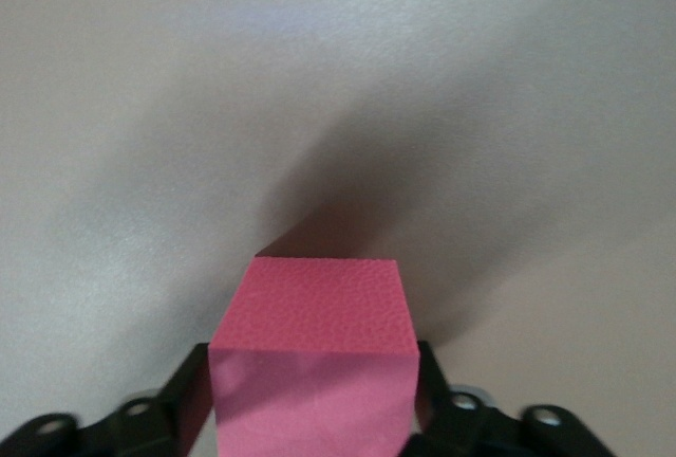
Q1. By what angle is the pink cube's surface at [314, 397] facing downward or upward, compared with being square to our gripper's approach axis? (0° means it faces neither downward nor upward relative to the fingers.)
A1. 9° down

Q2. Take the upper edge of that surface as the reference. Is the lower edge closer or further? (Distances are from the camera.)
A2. Further

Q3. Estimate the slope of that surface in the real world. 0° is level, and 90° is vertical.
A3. 3°

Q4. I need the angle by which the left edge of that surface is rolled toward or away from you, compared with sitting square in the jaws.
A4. 2° away

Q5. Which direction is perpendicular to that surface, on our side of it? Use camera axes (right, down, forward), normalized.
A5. [-0.03, 0.32, -0.95]

